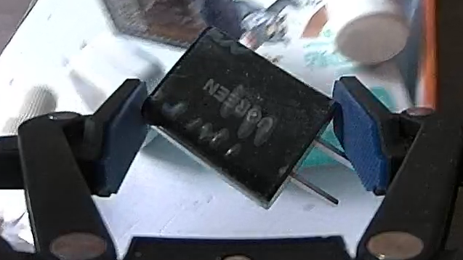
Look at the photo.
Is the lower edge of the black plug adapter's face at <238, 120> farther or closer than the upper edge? closer
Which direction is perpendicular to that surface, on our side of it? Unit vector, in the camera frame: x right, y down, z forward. [0.00, -0.34, -0.94]
